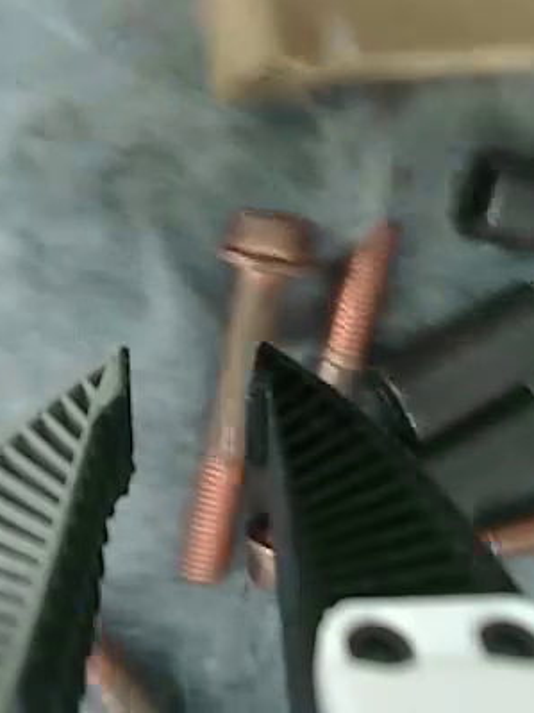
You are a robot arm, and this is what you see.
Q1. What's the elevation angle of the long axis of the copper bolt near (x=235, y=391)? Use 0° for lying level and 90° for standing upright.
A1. 3°

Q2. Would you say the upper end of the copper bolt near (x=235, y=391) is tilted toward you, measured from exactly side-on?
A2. yes

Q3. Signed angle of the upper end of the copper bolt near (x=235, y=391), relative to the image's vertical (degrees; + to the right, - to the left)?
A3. 12

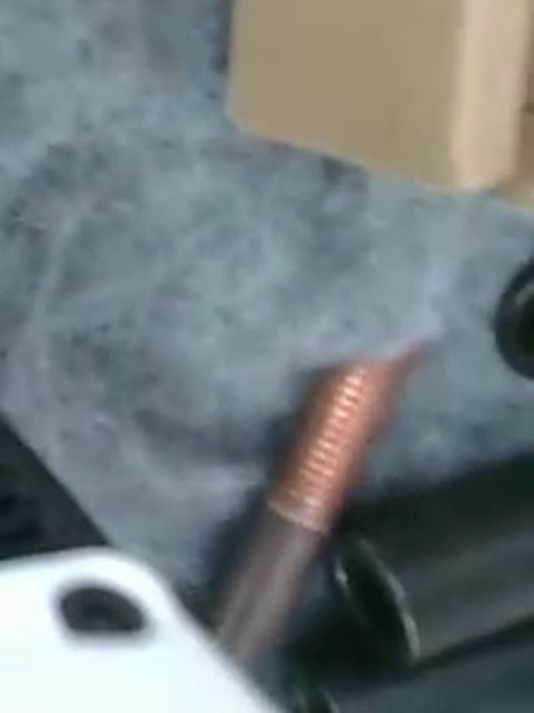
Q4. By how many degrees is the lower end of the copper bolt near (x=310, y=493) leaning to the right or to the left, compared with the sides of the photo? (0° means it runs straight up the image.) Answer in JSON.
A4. {"direction": "left", "degrees": 26}

